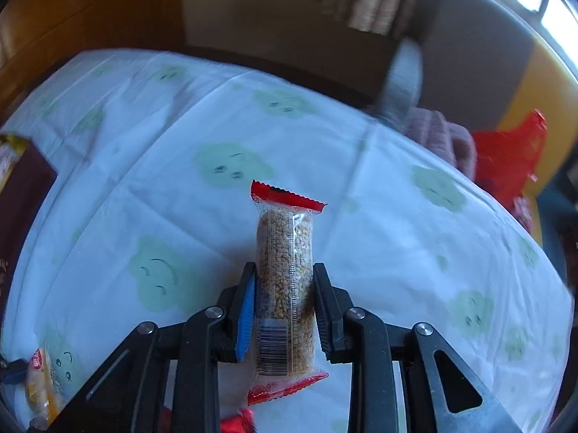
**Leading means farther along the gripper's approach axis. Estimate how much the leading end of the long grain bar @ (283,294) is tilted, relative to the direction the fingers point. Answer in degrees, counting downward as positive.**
-46

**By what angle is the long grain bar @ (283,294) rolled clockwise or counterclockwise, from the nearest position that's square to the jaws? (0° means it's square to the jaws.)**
0°

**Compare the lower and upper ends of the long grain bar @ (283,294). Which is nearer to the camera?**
The lower end

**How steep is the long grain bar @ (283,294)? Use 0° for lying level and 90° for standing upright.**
2°

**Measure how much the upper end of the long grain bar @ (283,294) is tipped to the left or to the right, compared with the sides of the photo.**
0°

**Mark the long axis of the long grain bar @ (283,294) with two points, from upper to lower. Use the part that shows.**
(284,180) and (282,406)

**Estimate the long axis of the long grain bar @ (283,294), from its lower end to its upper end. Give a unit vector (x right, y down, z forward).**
x=0.00, y=-0.89, z=0.46

